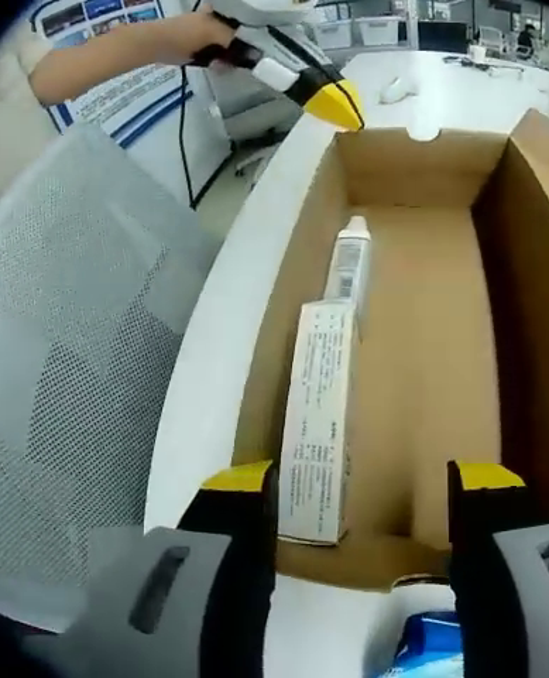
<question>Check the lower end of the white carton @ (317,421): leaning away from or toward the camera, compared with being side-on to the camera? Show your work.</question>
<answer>Ends: lower (307,545); upper (331,297)
Axis, upper to lower (right, down, forward): x=-0.18, y=0.89, z=-0.42
Result: toward</answer>
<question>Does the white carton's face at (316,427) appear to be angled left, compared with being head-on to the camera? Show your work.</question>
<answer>Normal (right, down, forward): x=-0.34, y=-0.45, z=-0.82
Result: yes</answer>
